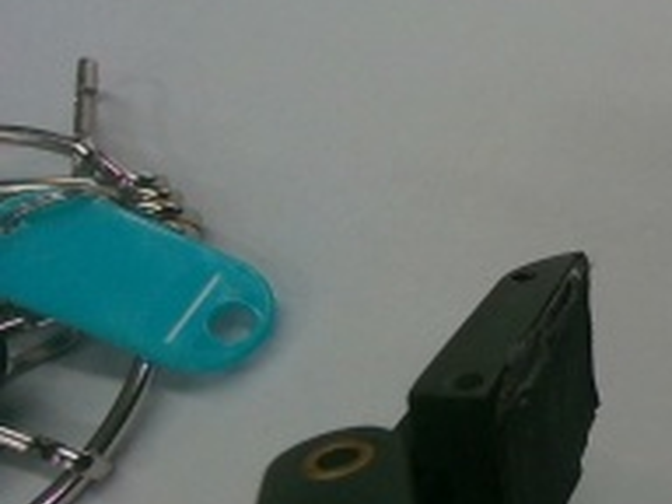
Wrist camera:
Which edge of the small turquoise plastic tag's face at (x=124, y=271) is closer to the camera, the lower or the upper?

lower

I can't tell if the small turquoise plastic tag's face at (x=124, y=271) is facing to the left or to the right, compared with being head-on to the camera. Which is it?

left

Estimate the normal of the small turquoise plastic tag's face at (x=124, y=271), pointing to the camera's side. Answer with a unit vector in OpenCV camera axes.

(-0.11, -0.31, -0.94)

